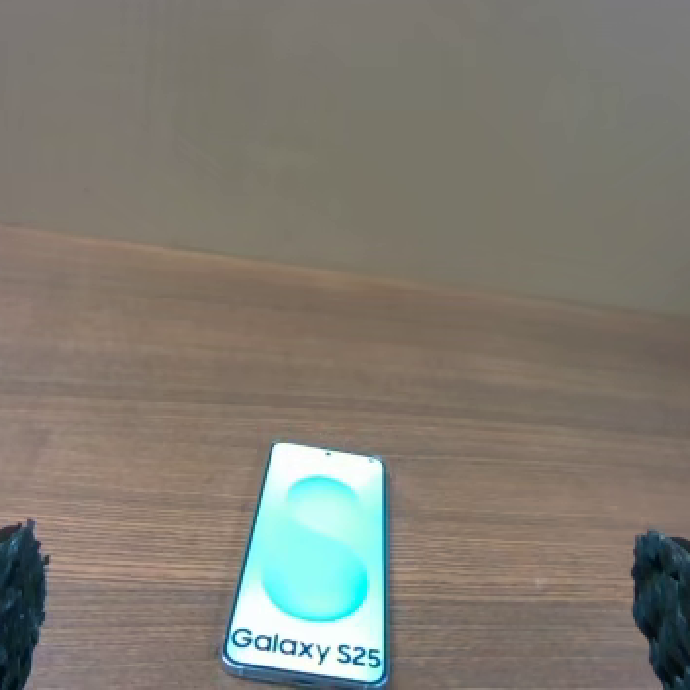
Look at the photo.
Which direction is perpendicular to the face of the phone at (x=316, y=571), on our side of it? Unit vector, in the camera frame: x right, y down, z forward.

(0.18, -0.85, -0.49)

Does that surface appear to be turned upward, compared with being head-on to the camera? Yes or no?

Yes.

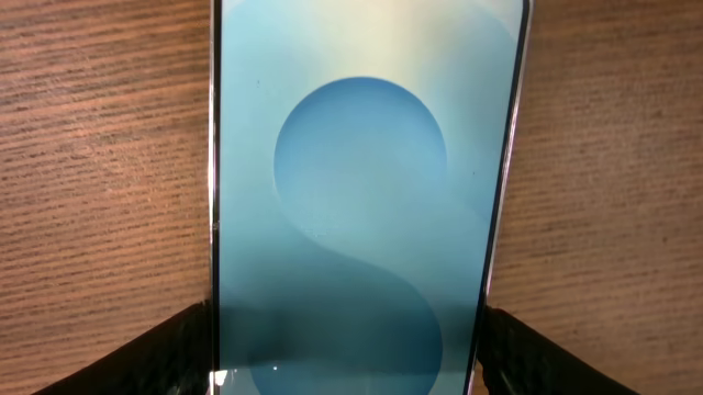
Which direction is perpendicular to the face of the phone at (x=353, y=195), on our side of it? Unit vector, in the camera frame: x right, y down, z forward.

(0.07, 0.17, -0.98)

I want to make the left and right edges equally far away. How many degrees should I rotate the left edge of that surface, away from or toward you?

Turn it 4° away from me.

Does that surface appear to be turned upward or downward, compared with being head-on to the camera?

Down.

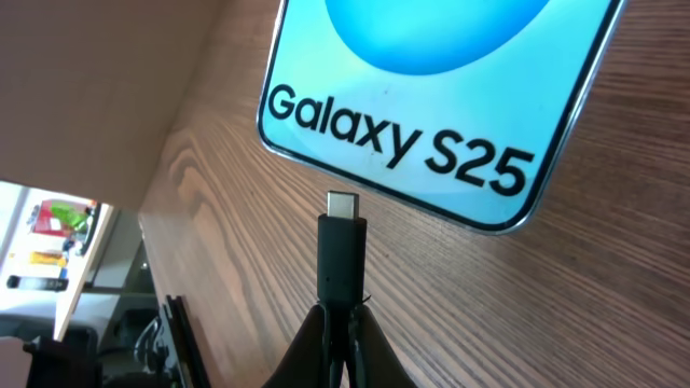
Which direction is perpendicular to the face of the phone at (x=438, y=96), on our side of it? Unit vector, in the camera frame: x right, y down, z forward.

(-0.47, 0.06, -0.88)

